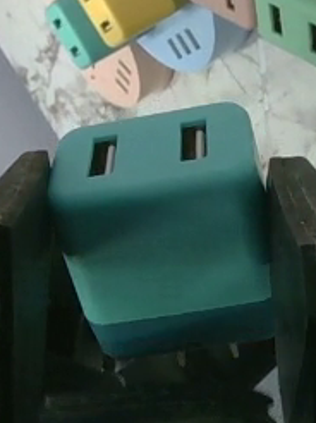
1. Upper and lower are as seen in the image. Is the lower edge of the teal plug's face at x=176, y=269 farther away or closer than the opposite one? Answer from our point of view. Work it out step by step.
Normal (right, down, forward): [-0.03, 0.63, -0.78]
Result: farther away
